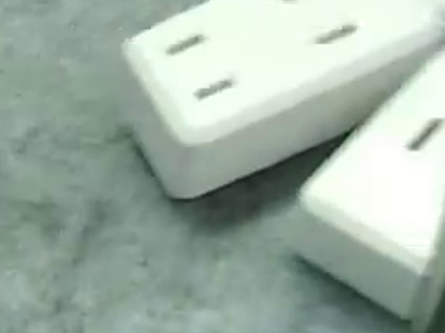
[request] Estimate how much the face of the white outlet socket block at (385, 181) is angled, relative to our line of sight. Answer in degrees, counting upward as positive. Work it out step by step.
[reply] Normal (right, down, forward): x=-0.01, y=-0.55, z=-0.83
Result: 33
